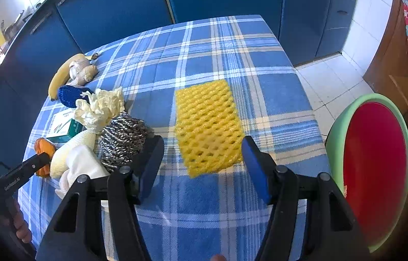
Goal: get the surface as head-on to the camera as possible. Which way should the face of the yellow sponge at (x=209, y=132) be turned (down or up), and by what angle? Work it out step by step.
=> Normal (right, down, forward): [-0.16, -0.40, -0.90]
Result: Turn it 23 degrees down.
